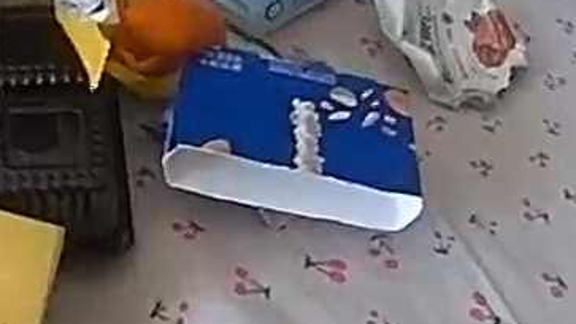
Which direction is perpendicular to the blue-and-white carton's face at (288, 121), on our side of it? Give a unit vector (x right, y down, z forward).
(0.28, -0.66, -0.70)
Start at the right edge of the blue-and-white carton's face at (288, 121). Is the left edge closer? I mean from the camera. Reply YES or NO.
YES
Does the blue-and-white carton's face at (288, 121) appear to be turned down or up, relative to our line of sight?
Up
